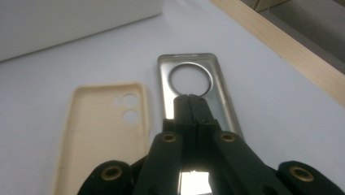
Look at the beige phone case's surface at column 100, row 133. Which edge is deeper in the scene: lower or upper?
the upper edge
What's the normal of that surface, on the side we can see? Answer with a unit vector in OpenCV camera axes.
x=0.09, y=-0.52, z=-0.85
